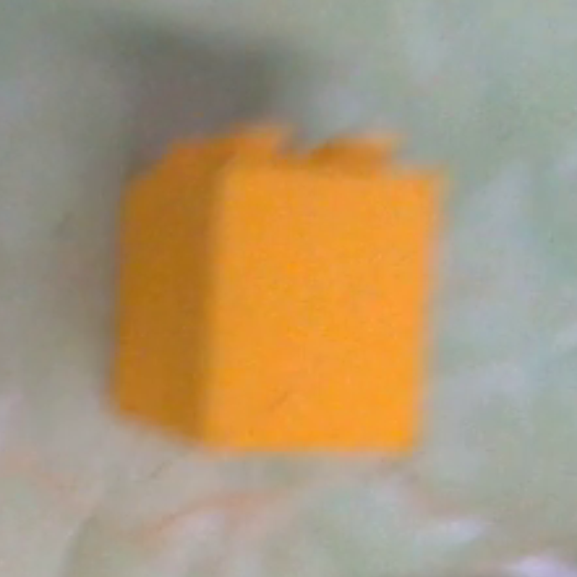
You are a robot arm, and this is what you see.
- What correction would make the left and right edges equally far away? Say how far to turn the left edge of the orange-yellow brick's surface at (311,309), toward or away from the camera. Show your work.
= Normal (right, down, forward): [0.51, 0.03, -0.86]
Result: Turn it away from the camera by 32°
